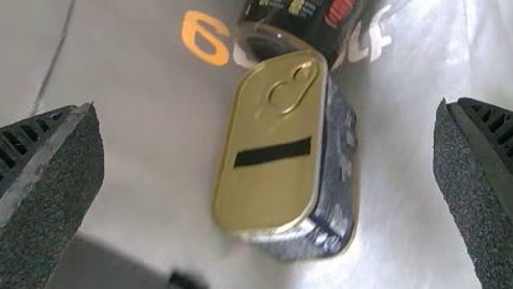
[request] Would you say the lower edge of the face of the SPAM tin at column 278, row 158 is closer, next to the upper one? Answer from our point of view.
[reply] Yes
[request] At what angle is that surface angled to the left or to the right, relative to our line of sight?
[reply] 22° to the left
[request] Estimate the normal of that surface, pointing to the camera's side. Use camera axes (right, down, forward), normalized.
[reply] (-0.38, -0.35, -0.85)
